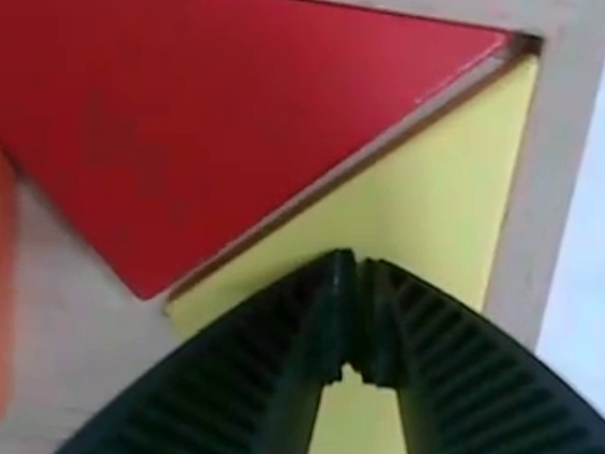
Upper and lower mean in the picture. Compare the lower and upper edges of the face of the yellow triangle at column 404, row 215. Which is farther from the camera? The lower edge.
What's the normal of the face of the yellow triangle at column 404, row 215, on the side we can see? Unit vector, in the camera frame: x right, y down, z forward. x=-0.14, y=0.39, z=-0.91
